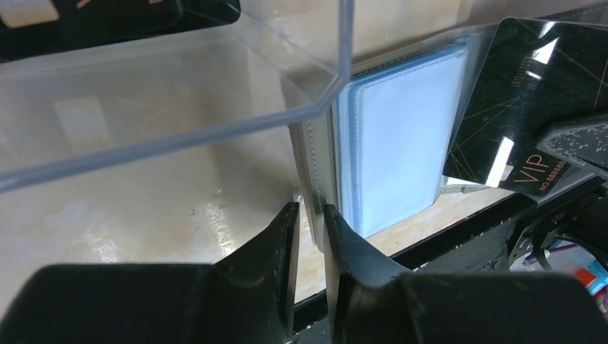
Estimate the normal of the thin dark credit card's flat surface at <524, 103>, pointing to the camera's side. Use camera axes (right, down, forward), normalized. (-0.32, 0.59, -0.74)
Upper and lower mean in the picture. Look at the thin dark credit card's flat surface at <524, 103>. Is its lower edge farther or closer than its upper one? farther
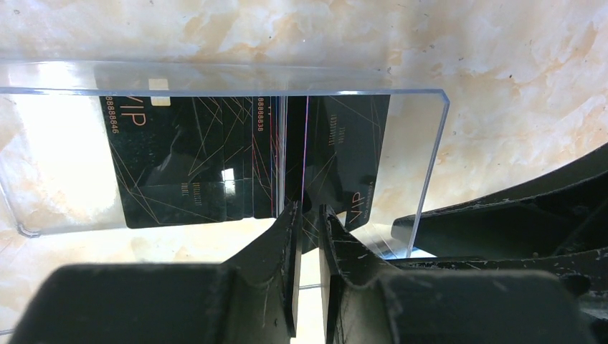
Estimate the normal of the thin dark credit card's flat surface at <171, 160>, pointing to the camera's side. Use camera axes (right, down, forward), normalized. (0.19, 0.46, -0.87)
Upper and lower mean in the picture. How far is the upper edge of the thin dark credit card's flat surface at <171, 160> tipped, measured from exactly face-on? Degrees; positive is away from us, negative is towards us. -26
